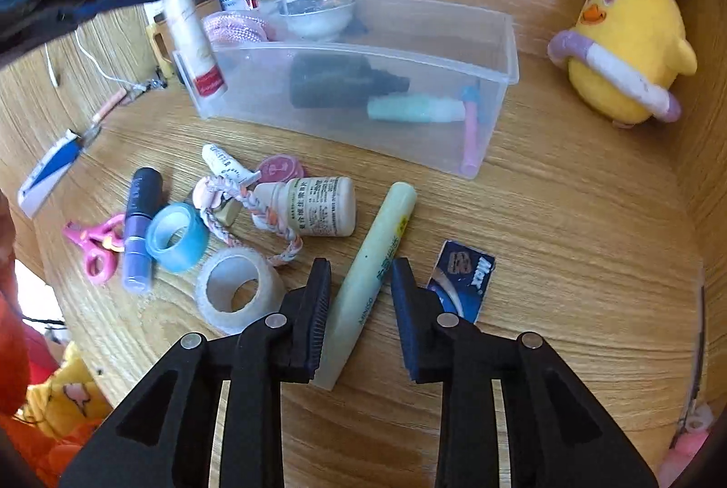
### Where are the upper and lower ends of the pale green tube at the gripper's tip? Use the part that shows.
(403, 181) and (318, 387)

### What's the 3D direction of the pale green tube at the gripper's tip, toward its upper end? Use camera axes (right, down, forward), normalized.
[0.36, -0.84, 0.41]

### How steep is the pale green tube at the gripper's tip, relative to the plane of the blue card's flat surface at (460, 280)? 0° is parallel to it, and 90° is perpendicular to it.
3 degrees

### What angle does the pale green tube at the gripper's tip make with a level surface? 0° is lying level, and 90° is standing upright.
3 degrees

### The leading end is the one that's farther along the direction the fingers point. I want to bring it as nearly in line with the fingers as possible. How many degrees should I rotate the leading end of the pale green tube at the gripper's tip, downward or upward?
turn it 41 degrees downward

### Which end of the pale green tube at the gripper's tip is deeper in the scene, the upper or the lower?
the upper end

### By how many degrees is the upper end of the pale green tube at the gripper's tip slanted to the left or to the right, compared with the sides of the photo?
23 degrees to the right

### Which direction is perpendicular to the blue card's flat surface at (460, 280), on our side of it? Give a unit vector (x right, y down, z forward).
[-0.06, -0.50, -0.86]

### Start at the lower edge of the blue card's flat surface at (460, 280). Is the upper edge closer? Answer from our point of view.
nope

